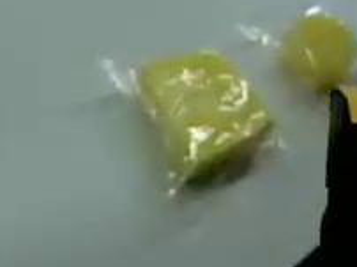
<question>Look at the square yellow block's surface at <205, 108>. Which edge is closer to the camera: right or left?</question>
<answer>The left edge</answer>
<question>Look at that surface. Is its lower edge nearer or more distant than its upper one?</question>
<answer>Nearer</answer>
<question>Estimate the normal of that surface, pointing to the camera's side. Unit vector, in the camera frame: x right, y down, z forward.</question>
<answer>(0.25, -0.49, -0.84)</answer>
